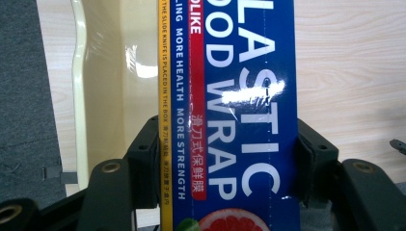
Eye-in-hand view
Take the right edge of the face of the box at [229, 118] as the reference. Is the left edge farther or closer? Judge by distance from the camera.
Closer.

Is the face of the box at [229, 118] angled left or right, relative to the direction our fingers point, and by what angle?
5° right.

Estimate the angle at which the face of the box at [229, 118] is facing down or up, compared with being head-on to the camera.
3° up.

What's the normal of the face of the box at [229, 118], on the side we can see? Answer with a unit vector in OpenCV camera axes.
(0.09, -0.06, -0.99)

